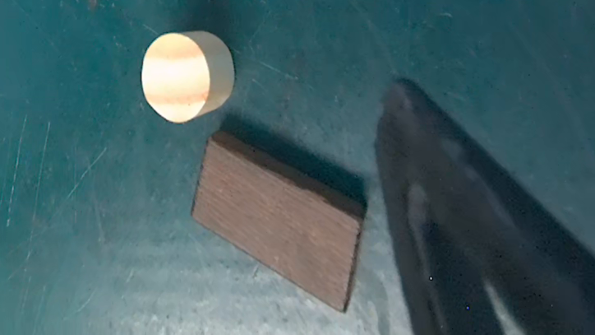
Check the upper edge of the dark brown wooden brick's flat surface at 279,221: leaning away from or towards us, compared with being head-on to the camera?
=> towards us
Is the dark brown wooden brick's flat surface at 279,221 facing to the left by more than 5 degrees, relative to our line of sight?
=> yes
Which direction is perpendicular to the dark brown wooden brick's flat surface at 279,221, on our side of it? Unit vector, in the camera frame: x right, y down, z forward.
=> [-0.23, 0.23, -0.95]
